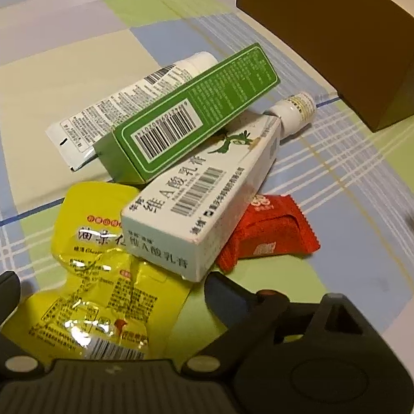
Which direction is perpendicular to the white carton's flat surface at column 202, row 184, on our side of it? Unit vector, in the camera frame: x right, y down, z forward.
(0.02, -0.76, -0.65)
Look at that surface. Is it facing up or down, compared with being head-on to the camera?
Up.
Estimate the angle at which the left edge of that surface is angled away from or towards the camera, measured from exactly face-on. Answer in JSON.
{"direction": "none", "degrees": 0}
